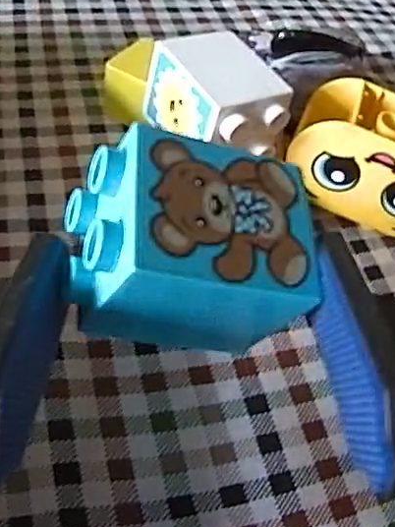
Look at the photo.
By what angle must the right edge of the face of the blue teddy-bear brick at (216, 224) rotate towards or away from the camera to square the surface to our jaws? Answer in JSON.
{"turn": "towards", "degrees": 25}
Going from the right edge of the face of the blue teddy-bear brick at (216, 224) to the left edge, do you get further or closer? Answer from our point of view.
Closer
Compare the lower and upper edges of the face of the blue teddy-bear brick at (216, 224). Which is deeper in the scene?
The upper edge
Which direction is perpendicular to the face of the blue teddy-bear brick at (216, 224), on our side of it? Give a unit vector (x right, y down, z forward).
(0.44, -0.39, -0.81)
